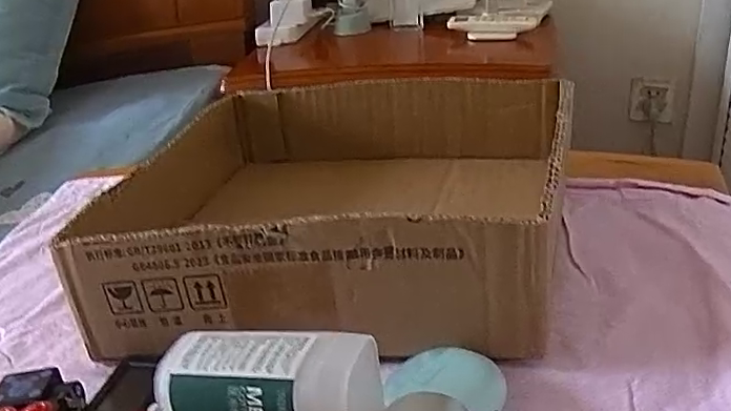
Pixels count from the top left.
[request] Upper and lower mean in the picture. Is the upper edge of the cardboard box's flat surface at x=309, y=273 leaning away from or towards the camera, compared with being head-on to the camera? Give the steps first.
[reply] Normal (right, down, forward): [-0.22, 0.42, -0.88]
Result: Towards the camera.
